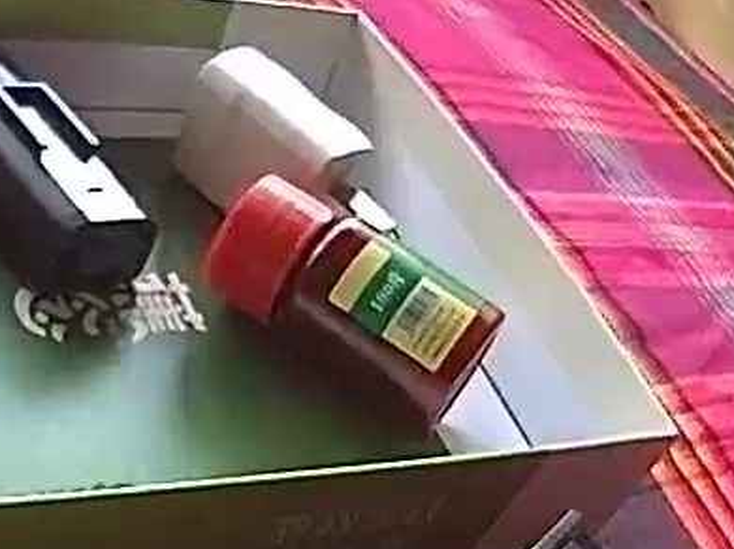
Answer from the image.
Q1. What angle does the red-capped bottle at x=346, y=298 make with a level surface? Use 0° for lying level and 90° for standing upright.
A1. 3°

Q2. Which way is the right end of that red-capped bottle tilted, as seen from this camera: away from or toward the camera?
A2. toward

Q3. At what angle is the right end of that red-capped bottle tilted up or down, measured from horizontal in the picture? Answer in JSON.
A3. {"direction": "down", "degrees": 33}

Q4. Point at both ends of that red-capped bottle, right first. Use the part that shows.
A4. x=468, y=380 and x=222, y=218

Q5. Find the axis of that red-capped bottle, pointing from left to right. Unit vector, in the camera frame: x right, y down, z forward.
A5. x=0.82, y=0.52, z=-0.22

